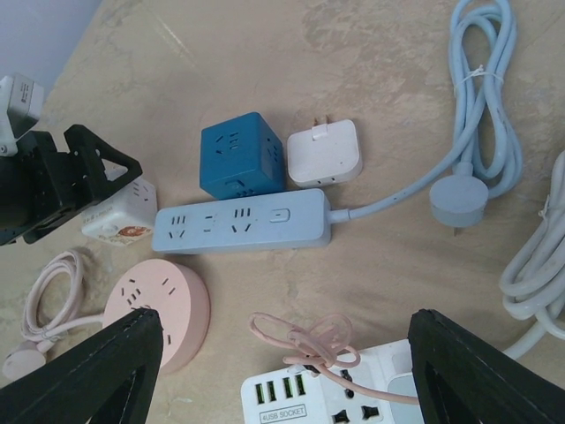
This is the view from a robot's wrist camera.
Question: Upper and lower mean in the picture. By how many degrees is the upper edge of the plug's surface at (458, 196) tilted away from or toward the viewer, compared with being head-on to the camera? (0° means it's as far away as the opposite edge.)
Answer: away by 38 deg

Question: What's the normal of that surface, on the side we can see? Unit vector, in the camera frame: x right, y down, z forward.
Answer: [-0.41, -0.59, -0.70]

